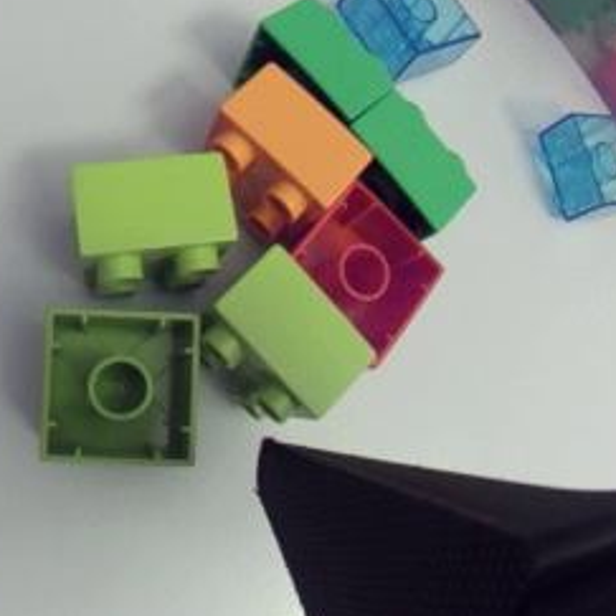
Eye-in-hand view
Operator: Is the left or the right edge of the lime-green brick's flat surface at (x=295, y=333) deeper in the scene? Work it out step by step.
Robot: Normal (right, down, forward): x=0.37, y=-0.15, z=-0.92
Result: Right
